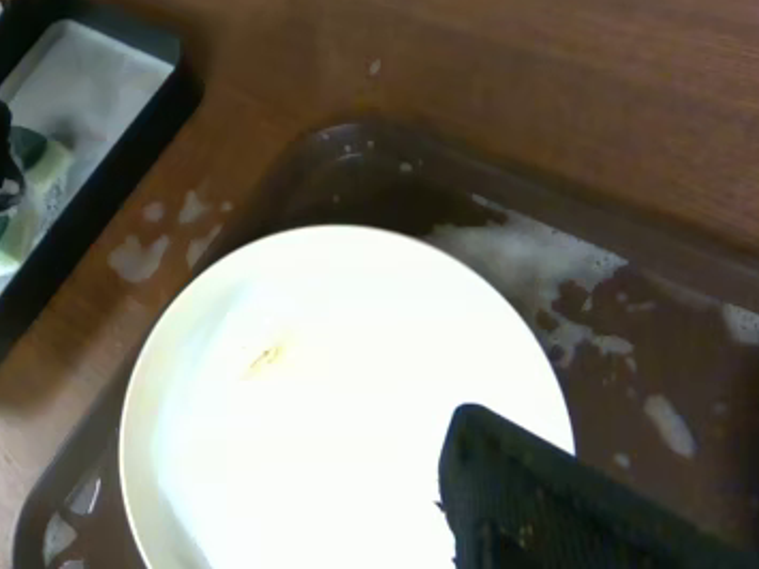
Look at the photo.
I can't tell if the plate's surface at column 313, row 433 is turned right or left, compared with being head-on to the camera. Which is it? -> left
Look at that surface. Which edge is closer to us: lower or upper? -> lower
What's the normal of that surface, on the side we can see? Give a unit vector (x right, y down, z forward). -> (-0.21, -0.33, -0.92)
